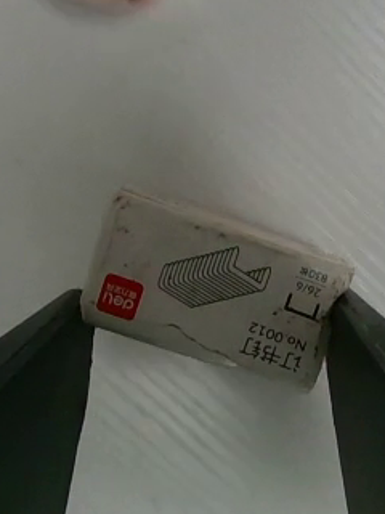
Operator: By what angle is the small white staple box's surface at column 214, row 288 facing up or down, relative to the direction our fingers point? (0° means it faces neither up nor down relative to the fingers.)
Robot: 45° up.
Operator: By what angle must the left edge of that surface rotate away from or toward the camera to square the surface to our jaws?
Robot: Turn it 1° away from the camera.
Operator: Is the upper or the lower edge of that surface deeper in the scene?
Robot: Lower.
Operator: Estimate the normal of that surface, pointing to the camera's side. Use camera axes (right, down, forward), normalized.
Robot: x=-0.05, y=0.14, z=-0.99
